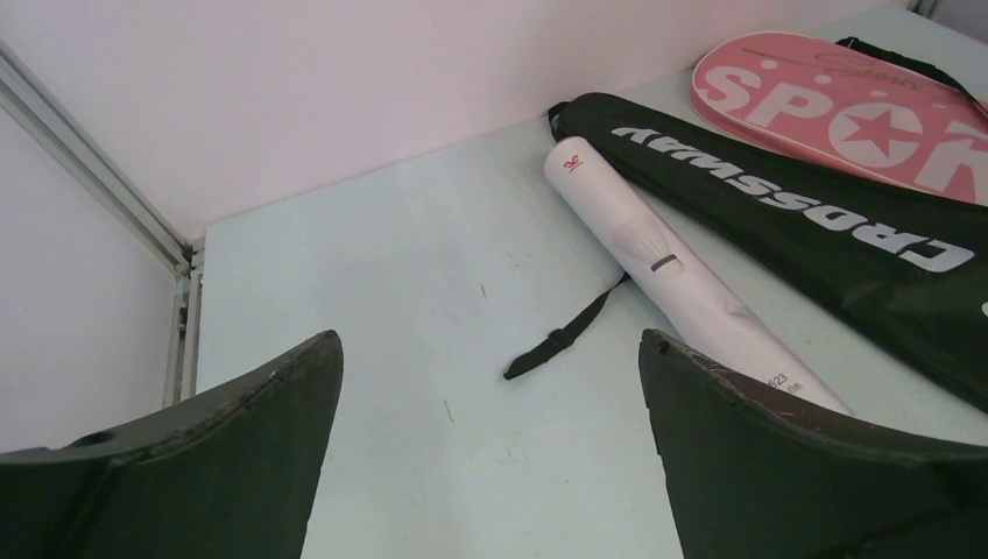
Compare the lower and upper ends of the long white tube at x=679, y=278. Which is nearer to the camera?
lower
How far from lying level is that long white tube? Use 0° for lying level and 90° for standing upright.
2 deg
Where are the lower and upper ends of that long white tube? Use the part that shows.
x=826, y=431 and x=553, y=149
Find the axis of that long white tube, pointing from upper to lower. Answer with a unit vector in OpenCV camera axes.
(0.41, 0.66, -0.63)
